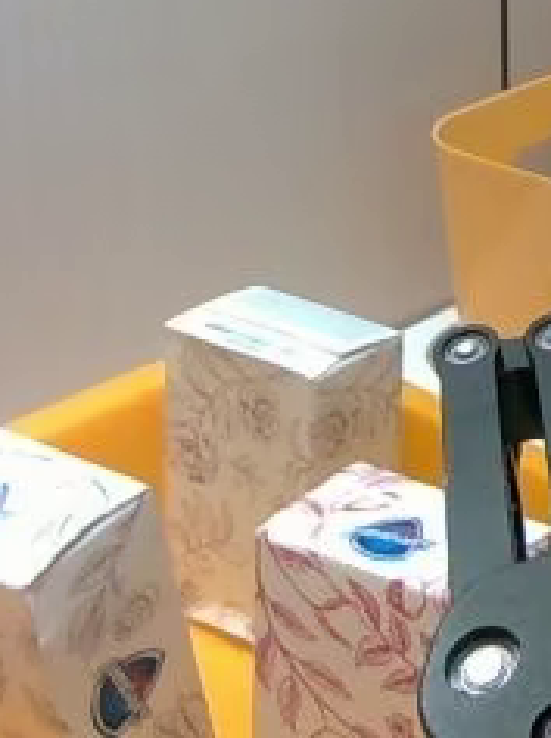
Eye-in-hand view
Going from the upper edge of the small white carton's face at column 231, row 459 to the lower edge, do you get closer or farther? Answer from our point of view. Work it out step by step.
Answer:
Normal (right, down, forward): [-0.70, 0.37, -0.61]
Result: farther
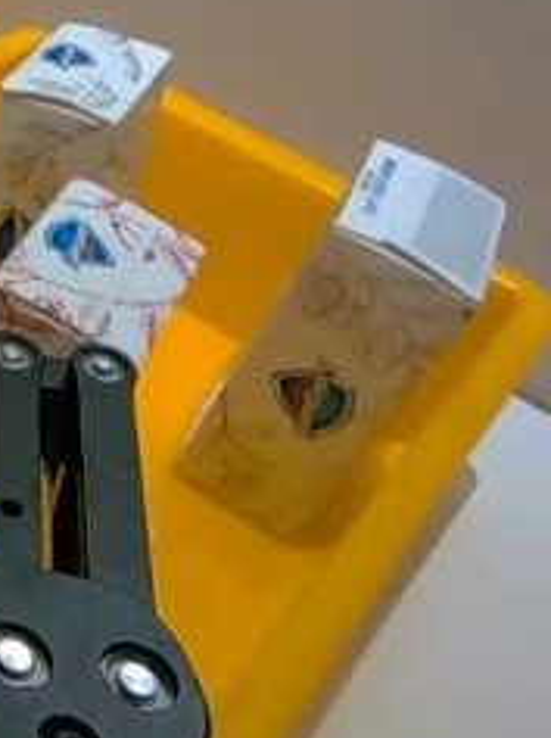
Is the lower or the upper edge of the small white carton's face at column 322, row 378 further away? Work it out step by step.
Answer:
Normal (right, down, forward): [-0.30, 0.47, -0.83]
Result: lower
